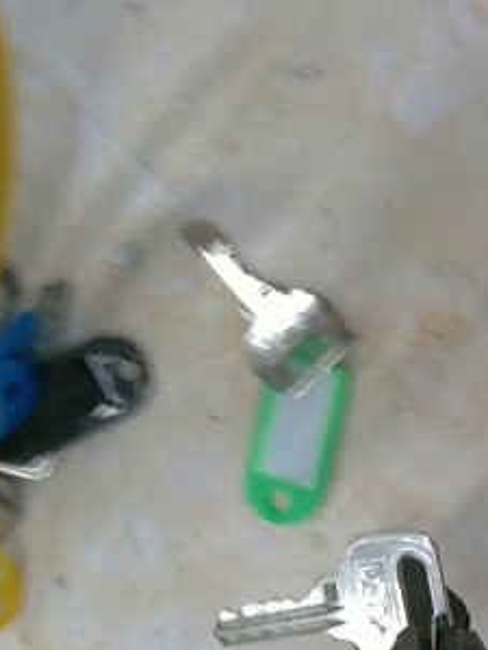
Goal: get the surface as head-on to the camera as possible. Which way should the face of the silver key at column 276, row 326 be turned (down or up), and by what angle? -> Turn it down by 12°
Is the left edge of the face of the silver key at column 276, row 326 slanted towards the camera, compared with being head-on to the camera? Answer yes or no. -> No
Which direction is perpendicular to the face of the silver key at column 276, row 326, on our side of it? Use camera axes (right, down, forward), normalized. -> (-0.39, -0.19, -0.90)
